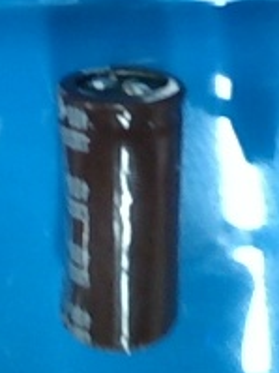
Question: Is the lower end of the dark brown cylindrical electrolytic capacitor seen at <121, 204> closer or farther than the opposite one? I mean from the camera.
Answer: Farther.

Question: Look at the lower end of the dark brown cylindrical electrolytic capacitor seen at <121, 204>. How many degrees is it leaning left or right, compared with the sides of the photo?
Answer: 0°.

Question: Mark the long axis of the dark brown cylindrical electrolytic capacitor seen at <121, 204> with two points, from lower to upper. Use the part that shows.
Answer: <121, 351> and <121, 68>

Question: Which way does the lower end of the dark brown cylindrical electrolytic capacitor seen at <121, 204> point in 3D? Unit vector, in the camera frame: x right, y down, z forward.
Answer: x=0.00, y=0.91, z=0.41

